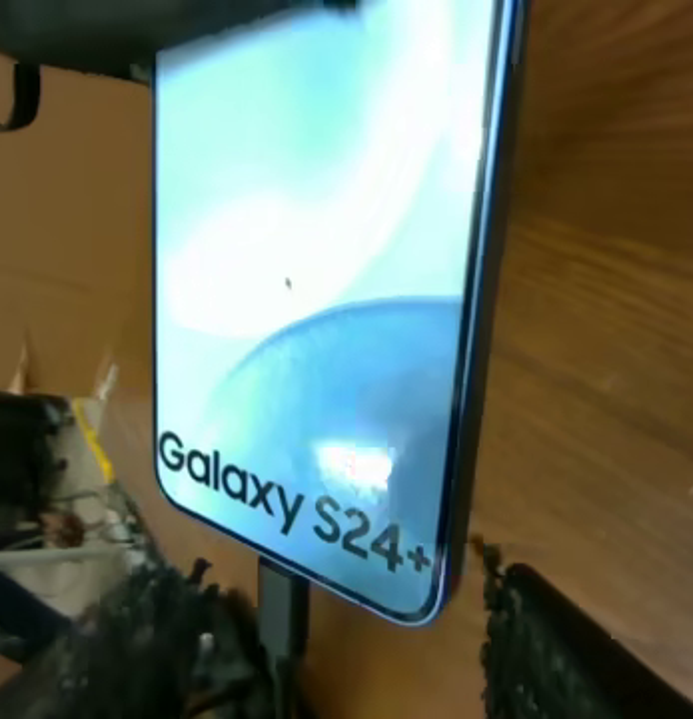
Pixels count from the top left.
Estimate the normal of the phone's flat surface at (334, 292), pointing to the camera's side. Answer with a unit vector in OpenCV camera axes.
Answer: [-0.58, 0.14, -0.80]
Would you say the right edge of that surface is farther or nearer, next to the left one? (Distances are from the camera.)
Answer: nearer
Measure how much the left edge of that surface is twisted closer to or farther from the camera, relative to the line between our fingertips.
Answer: farther by 35°
